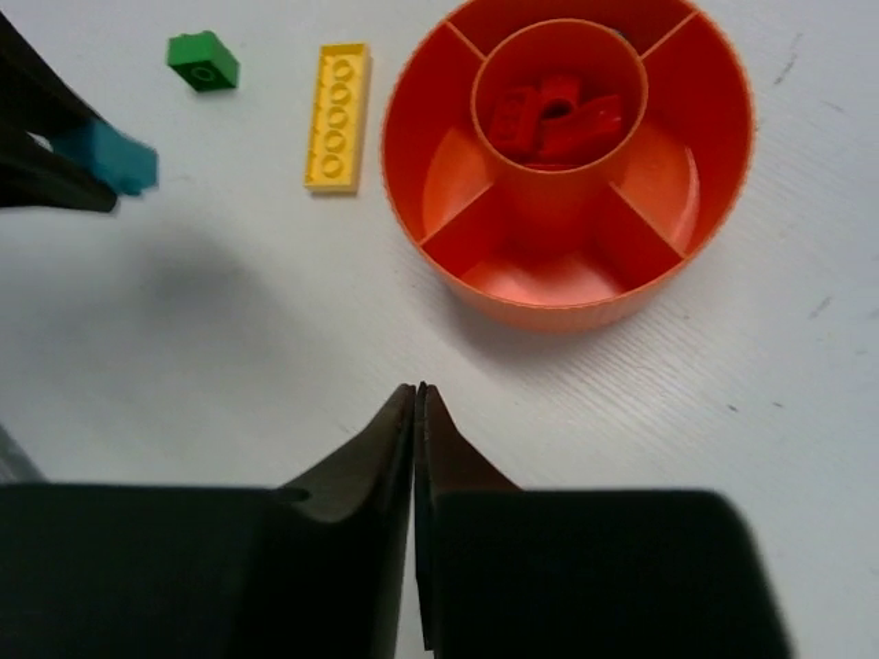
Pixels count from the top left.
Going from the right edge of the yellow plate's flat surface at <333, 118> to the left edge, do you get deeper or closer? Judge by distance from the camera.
deeper
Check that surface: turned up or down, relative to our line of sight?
up
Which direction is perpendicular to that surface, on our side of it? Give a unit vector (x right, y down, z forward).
[-0.23, -0.17, -0.96]
